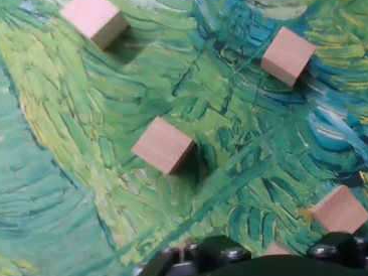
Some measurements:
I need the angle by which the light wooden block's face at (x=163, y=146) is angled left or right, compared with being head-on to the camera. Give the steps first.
Normal (right, down, forward): [-0.12, -0.12, -0.98]
Result: 10° left
